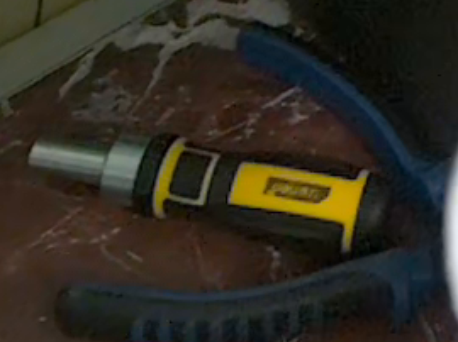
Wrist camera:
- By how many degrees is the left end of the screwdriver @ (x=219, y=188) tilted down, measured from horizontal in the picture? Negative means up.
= -12
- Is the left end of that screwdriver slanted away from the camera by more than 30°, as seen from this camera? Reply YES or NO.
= NO
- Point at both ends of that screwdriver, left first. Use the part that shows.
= (x=30, y=148) and (x=390, y=225)
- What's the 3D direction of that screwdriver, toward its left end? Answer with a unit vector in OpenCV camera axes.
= (-0.93, -0.24, 0.29)
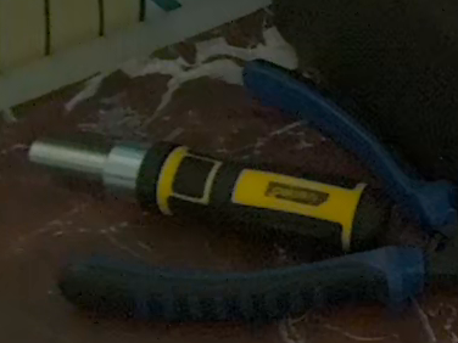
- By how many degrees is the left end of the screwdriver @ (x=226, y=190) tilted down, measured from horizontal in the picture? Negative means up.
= -13
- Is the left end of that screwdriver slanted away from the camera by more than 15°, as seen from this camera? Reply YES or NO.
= YES
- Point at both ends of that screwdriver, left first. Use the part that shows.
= (x=30, y=145) and (x=386, y=227)
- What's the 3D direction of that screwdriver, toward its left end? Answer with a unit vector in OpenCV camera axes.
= (-0.89, -0.23, 0.40)
